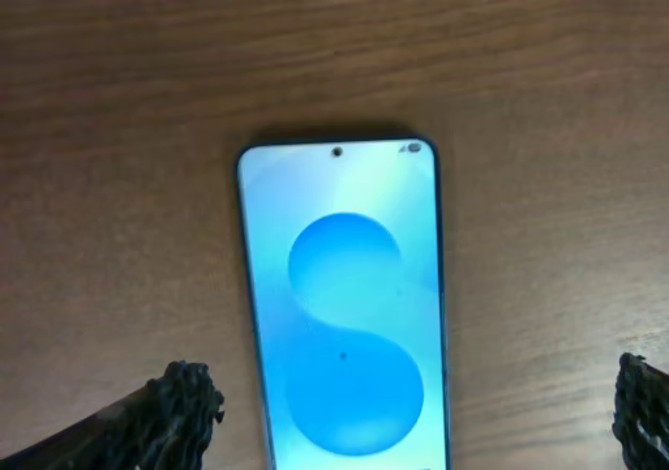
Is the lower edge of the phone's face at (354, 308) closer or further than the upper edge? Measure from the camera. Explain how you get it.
Normal (right, down, forward): (-0.11, 0.17, -0.98)
Result: Further
